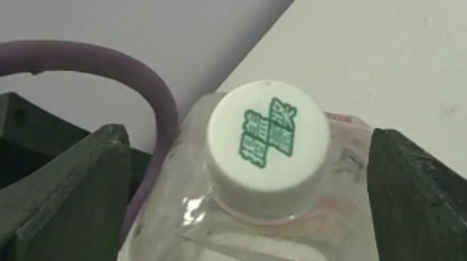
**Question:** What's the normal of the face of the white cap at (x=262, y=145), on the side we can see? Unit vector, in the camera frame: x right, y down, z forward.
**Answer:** [0.02, -0.43, -0.90]

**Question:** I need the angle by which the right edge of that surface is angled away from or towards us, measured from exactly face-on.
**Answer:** away by 3°

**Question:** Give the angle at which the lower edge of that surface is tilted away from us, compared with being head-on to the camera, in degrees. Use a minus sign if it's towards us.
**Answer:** -24

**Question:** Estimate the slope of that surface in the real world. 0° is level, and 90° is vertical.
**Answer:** 30°

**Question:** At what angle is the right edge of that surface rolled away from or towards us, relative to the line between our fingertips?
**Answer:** away by 3°

